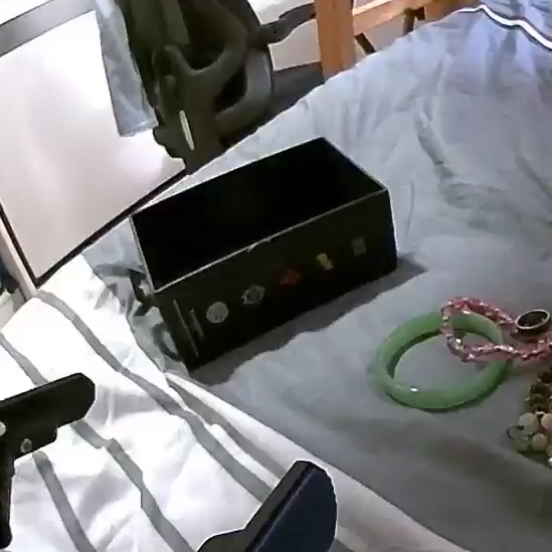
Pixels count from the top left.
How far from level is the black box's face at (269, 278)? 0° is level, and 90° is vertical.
83 degrees

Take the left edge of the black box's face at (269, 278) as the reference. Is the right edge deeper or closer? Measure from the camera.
deeper

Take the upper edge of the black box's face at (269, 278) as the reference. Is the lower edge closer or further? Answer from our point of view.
further

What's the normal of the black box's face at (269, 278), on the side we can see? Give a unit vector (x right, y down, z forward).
[0.34, 0.44, -0.83]

